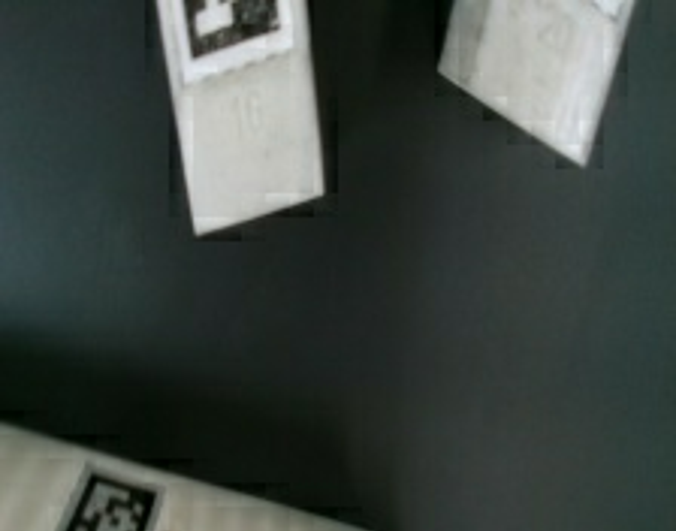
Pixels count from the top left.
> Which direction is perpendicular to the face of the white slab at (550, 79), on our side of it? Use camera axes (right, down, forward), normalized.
x=0.05, y=0.28, z=-0.96
